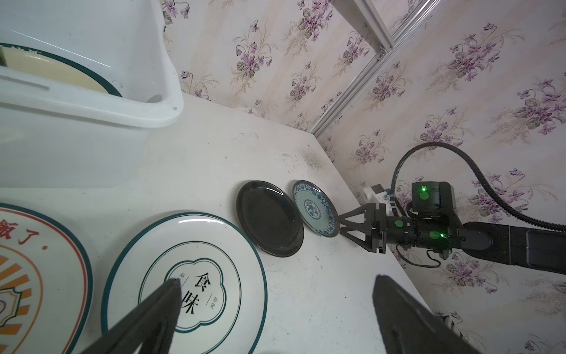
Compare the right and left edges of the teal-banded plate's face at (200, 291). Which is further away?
Right.
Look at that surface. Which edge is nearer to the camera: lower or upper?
Lower.
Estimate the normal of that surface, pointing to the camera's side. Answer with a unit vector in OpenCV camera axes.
x=0.61, y=-0.60, z=-0.52
